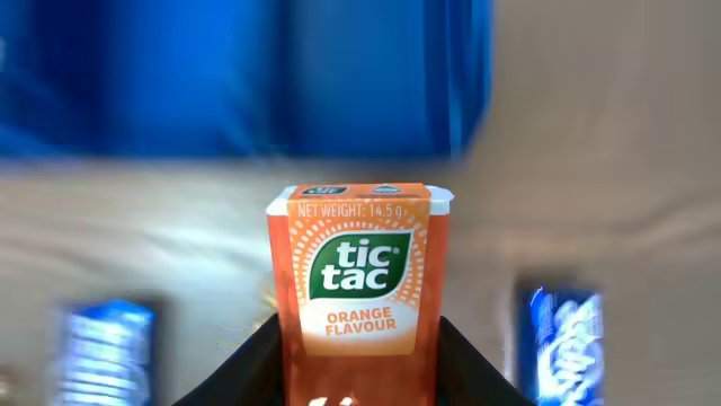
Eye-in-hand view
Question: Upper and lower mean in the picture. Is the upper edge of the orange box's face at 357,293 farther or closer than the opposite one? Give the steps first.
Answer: Normal (right, down, forward): x=0.03, y=0.20, z=-0.98
Result: closer

